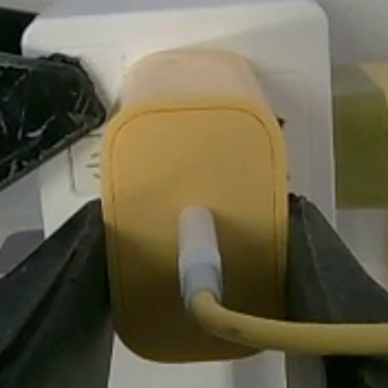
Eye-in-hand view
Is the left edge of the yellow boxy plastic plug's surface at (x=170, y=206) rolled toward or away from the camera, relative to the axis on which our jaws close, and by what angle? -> Toward the camera by 4°
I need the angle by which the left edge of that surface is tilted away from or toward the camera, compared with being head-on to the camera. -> 0°
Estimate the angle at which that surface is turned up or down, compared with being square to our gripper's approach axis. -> Up by 42°
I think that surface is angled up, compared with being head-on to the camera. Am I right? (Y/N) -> N
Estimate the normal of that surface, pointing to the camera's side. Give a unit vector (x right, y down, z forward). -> x=0.02, y=0.23, z=-0.97
